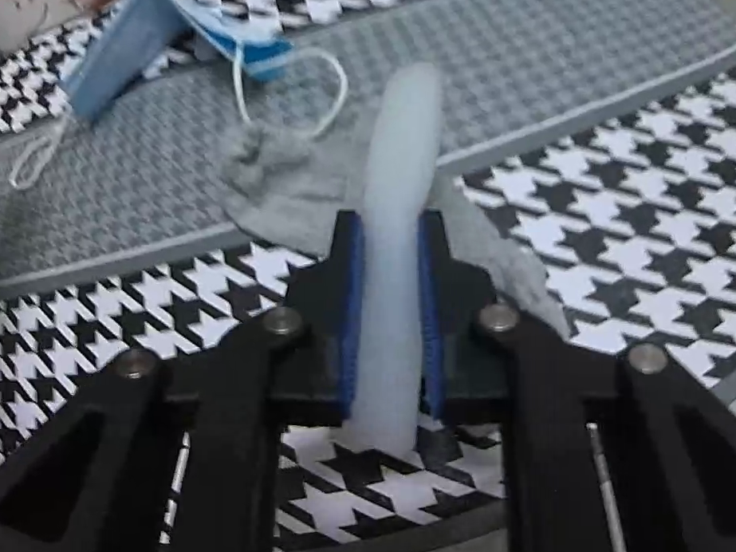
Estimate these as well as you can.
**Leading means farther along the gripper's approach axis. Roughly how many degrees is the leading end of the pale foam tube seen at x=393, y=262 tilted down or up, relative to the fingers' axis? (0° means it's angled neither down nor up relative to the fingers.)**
up by 44 degrees

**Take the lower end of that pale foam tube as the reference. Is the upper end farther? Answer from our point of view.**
yes

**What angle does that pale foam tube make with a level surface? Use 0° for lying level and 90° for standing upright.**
13 degrees

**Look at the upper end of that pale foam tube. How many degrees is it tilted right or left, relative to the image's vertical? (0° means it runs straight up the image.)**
right by 2 degrees

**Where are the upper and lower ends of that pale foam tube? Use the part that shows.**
x=401, y=62 and x=384, y=459

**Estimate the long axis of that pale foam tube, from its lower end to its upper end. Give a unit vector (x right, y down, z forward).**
x=0.06, y=-0.98, z=0.17

